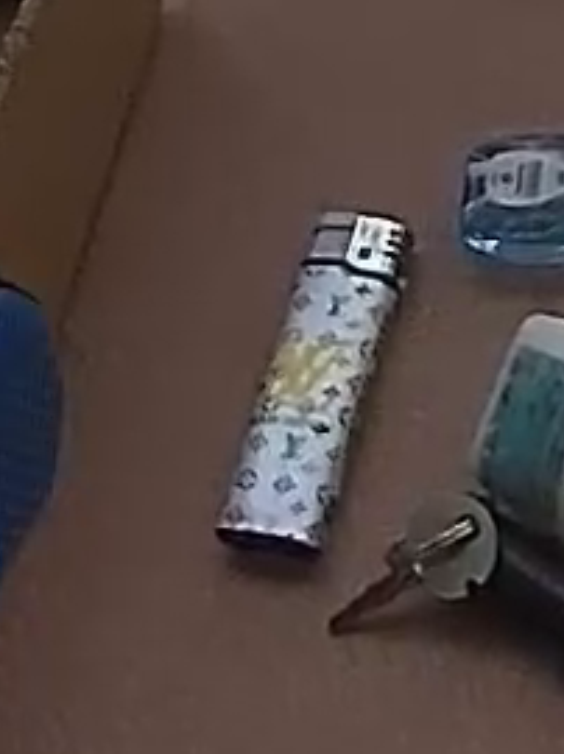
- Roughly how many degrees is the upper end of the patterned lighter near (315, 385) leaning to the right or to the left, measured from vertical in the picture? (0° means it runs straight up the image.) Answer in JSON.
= {"direction": "right", "degrees": 17}
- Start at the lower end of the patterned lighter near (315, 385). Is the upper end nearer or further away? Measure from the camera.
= Further away.
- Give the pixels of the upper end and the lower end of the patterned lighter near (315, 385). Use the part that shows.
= (370, 209) and (262, 560)
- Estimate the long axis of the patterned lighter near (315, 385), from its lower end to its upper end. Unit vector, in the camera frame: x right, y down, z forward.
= [0.29, -0.85, 0.44]
